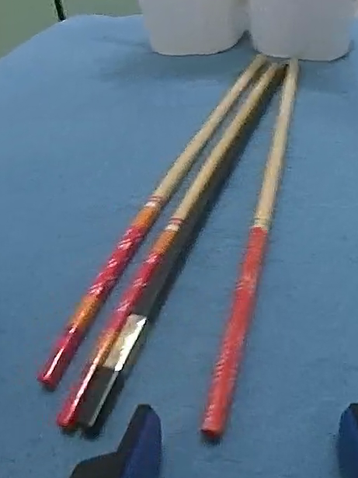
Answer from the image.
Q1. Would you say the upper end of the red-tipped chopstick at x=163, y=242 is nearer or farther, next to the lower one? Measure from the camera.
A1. Farther.

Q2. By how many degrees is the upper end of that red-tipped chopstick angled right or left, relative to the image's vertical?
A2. 31° right.

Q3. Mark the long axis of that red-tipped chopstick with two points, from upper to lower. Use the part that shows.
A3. x=277, y=65 and x=61, y=427

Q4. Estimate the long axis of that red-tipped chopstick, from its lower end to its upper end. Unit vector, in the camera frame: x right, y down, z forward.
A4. (0.39, -0.68, 0.62)

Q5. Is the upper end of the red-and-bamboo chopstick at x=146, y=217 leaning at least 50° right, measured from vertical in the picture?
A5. No.

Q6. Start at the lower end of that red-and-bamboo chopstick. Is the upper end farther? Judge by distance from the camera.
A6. Yes.

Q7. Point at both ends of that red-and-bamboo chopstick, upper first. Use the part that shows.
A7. x=262, y=56 and x=44, y=386

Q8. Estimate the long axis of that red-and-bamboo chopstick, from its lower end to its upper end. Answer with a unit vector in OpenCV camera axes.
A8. (0.40, -0.69, 0.60)

